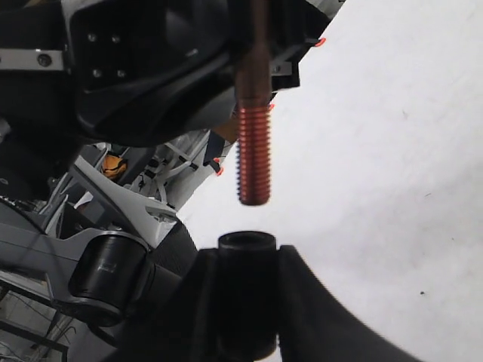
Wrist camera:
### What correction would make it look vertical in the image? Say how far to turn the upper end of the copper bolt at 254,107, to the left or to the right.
Turn it left by 2 degrees.

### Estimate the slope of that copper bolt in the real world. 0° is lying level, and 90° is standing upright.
40 degrees.

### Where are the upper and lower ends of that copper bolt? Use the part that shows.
259,0 and 250,205

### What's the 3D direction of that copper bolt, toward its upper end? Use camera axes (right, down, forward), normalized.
x=0.03, y=-0.96, z=-0.28

